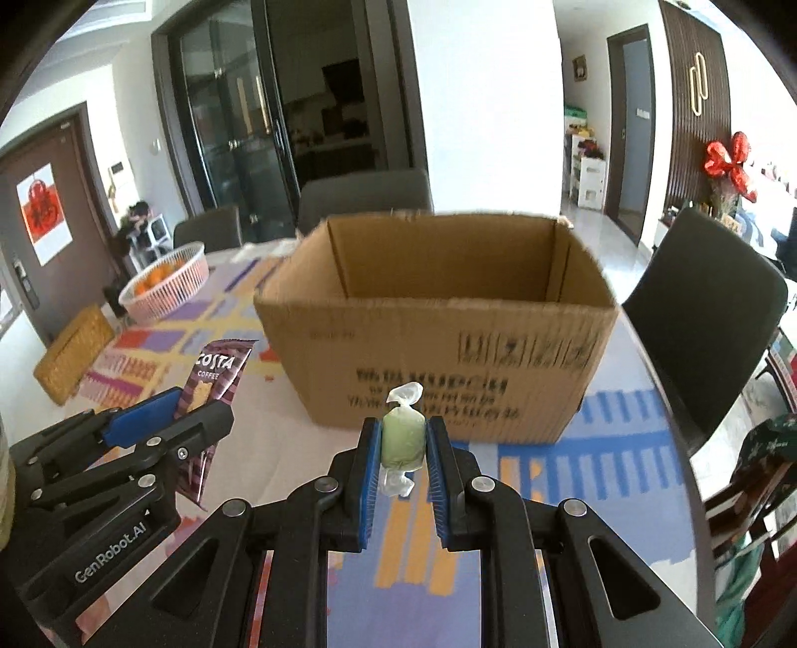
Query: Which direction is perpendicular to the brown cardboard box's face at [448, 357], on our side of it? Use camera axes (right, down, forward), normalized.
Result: x=-0.20, y=0.65, z=-0.74
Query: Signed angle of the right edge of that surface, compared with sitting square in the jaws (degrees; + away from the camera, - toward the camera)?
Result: -11
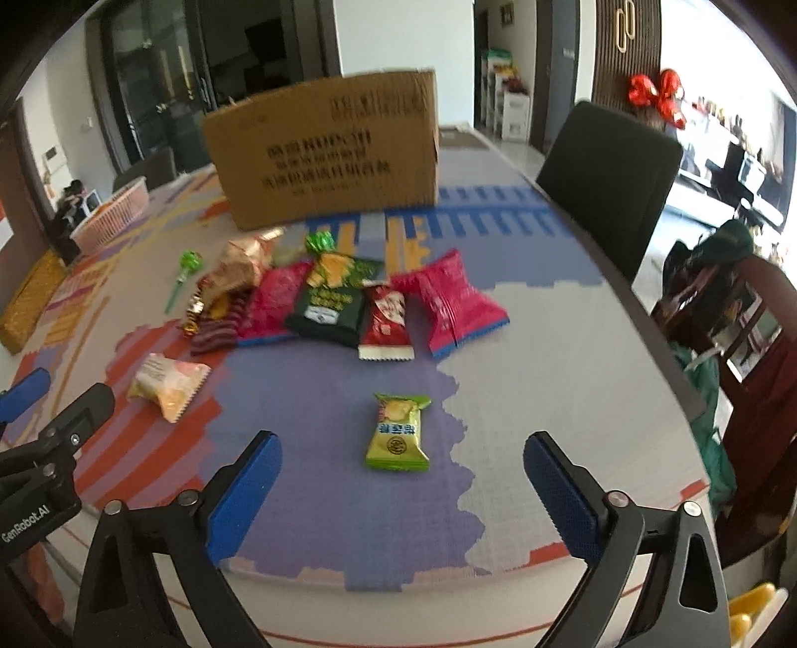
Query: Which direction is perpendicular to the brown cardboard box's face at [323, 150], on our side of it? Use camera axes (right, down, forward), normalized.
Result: x=0.01, y=0.77, z=-0.64
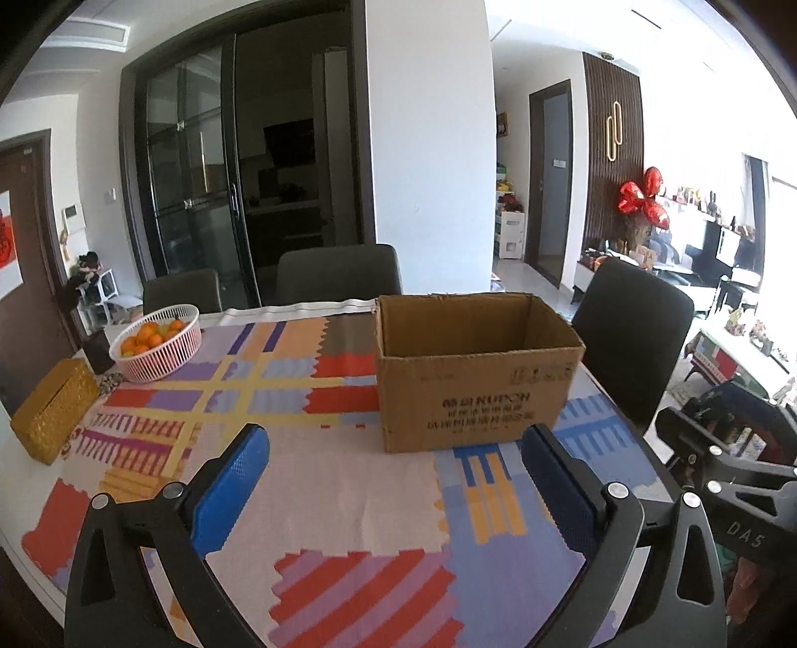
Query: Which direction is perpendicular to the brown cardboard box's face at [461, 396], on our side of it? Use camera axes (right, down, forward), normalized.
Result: x=0.04, y=0.49, z=-0.87
